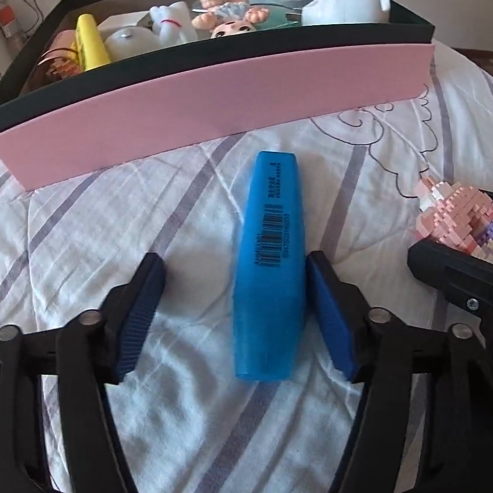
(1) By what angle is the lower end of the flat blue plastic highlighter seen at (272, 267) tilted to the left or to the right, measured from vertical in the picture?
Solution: 3 degrees left
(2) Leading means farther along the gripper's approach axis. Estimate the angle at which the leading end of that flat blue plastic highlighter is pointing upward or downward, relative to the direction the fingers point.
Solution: 36 degrees up
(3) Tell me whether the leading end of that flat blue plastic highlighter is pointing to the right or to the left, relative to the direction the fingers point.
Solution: Right
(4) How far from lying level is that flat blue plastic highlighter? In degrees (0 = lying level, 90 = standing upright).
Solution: 1 degree
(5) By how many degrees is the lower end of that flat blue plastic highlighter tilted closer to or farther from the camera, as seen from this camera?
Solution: 27 degrees closer
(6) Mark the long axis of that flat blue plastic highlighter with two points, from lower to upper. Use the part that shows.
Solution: (263, 382) and (276, 151)
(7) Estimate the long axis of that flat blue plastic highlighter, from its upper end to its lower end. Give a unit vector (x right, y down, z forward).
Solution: (-0.08, 0.89, -0.45)
